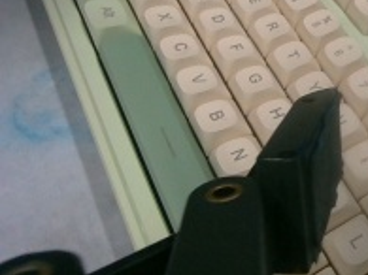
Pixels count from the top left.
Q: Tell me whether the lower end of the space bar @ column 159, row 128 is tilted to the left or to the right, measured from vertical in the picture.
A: To the right.
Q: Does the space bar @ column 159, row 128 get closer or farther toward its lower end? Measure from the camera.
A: Closer.
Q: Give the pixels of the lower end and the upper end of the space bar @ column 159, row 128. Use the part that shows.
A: column 198, row 218 and column 117, row 30
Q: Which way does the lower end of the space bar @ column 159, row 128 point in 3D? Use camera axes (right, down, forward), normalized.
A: x=0.32, y=0.76, z=-0.57
